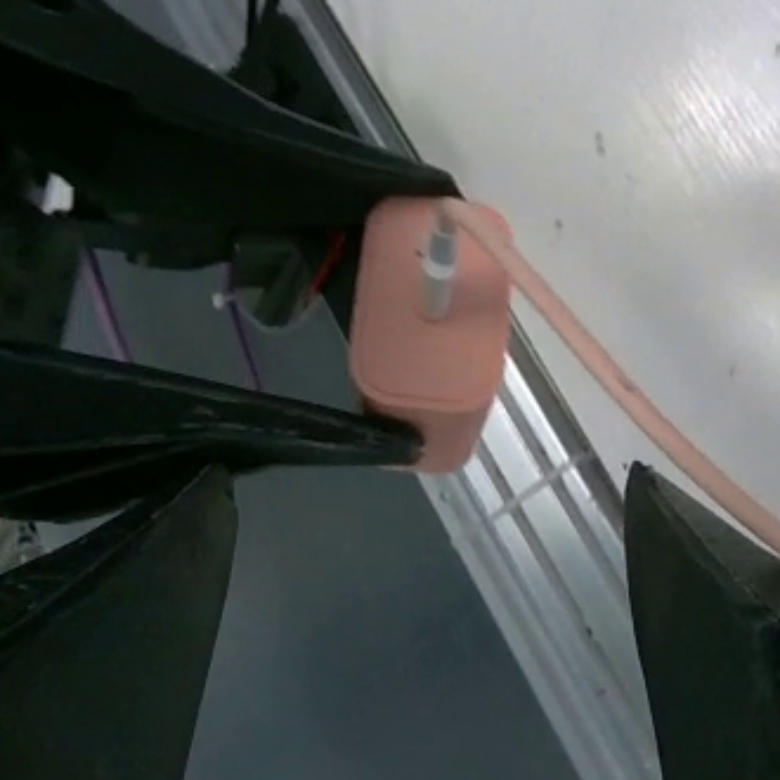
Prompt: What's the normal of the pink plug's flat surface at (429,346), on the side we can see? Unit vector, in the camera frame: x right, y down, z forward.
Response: (-0.08, -0.28, -0.96)

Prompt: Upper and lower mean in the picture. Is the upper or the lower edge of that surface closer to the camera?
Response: the lower edge

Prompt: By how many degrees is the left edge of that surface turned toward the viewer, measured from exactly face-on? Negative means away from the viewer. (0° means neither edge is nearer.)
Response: -3

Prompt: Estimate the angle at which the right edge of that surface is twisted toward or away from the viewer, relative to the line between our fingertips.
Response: 0°

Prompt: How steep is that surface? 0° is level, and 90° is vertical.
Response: 46°

